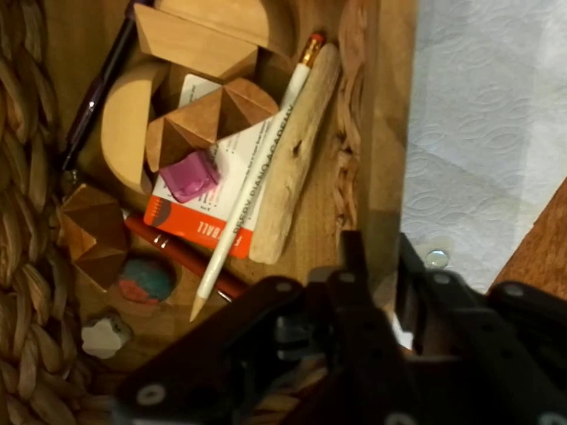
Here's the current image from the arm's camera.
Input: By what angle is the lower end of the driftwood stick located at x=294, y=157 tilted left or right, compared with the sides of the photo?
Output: Left by 19°.
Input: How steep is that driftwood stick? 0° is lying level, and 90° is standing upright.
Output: 1°.
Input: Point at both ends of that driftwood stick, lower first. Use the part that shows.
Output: x=259, y=262 and x=332, y=44
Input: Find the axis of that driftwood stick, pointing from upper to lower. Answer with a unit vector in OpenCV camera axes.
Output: [-0.31, 0.91, 0.26]
